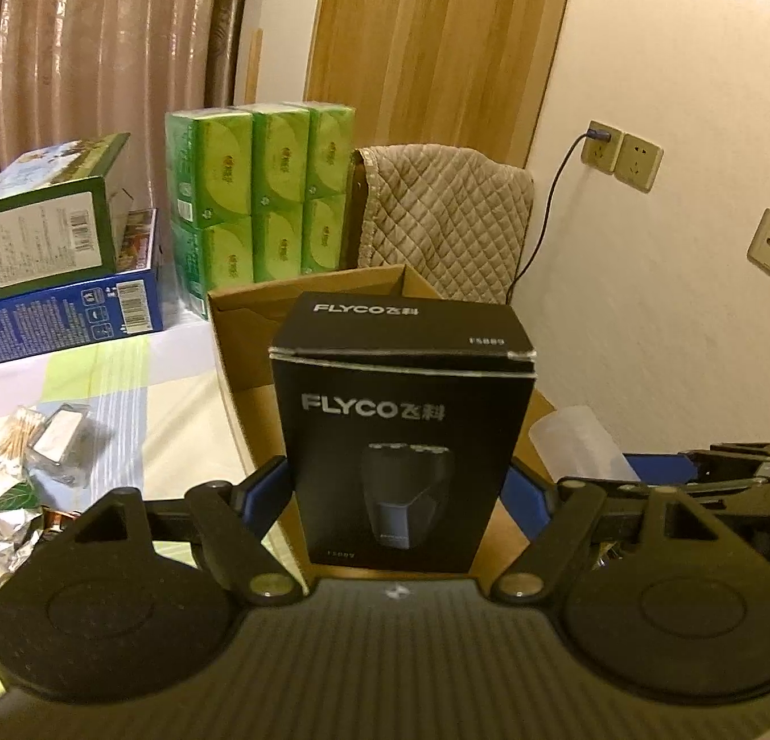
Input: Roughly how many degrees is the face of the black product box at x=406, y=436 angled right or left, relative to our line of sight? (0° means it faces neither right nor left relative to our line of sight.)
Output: left by 3°
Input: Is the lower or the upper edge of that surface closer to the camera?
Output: the upper edge
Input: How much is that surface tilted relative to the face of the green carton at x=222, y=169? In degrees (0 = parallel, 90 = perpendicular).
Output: 50°
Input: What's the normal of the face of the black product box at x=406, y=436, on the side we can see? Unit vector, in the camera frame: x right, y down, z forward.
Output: (-0.07, 0.53, -0.84)
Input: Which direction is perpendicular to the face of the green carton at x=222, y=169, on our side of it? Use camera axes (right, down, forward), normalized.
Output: (0.69, 0.52, -0.50)
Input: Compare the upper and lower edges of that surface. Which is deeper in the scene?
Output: the lower edge
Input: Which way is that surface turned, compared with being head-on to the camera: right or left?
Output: right
